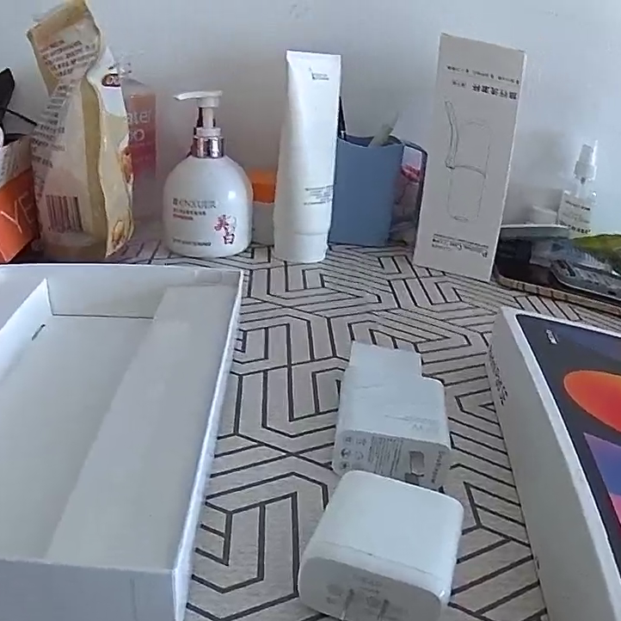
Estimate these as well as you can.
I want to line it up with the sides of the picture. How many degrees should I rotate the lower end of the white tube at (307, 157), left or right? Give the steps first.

Ends: lower (297, 262); upper (316, 53)
Result: turn it 5 deg right

